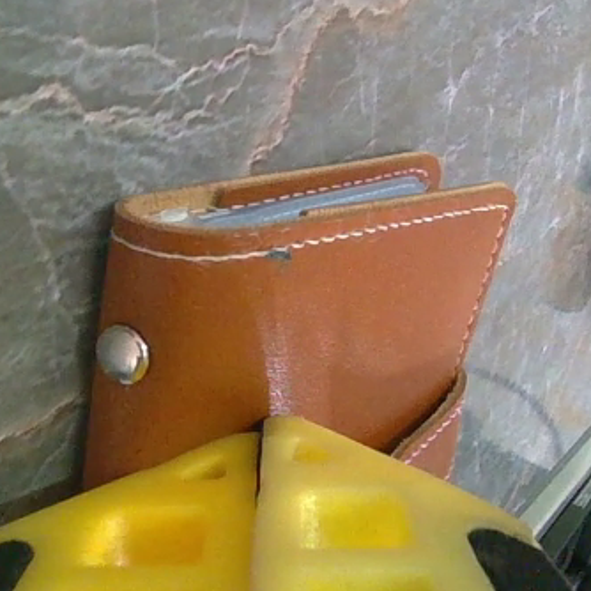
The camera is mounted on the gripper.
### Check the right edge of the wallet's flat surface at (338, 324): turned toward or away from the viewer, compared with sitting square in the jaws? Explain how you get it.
Normal (right, down, forward): x=0.71, y=0.40, z=-0.58
Line between the fingertips: x=1.00, y=-0.02, z=0.03
Result: away from the viewer

